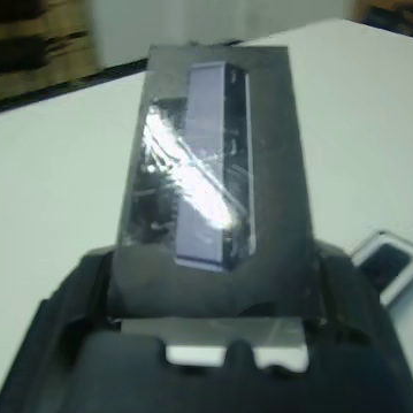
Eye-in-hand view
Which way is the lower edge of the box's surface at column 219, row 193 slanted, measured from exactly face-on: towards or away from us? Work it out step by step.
Normal (right, down, forward): (-0.04, -0.59, -0.81)
Result: Towards.
